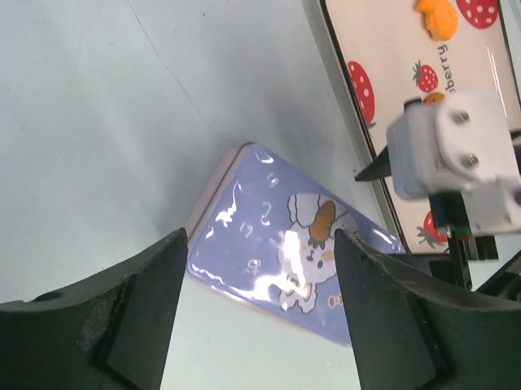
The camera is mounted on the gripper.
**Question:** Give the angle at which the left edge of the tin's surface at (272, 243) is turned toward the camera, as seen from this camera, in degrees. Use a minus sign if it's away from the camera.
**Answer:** 25

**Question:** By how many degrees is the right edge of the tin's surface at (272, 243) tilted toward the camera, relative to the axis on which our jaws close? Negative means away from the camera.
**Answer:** -23

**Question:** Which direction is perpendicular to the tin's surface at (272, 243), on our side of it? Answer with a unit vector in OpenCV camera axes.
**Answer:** [0.38, 0.06, -0.92]

